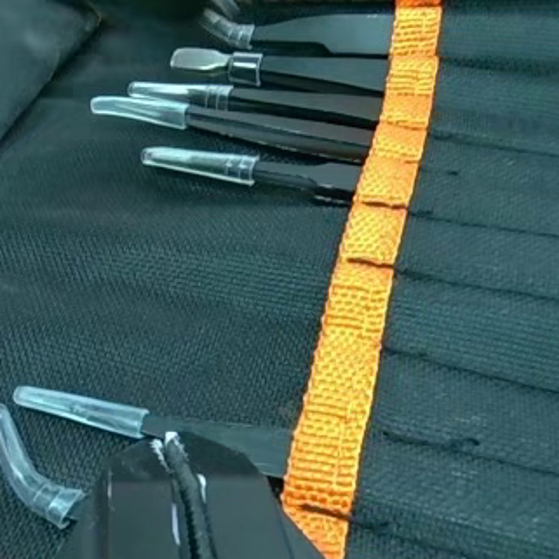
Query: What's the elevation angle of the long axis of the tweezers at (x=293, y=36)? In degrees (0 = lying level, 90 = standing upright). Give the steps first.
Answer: Ends: left (x=199, y=33); right (x=391, y=38)
Axis, right to left (right, down, forward): [-0.97, -0.18, 0.18]
Up: [0.03, -0.70, -0.72]
Result: 2°
